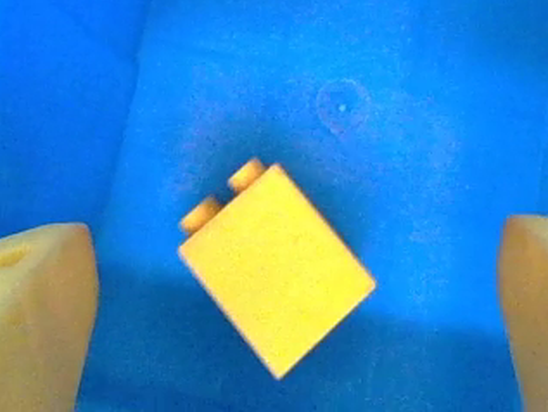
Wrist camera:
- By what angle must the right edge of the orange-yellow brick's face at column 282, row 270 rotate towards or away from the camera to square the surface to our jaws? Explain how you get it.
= Normal (right, down, forward): (0.04, 0.02, -1.00)
Line between the fingertips: (1.00, -0.01, -0.03)
Result: Turn it 4° towards the camera.
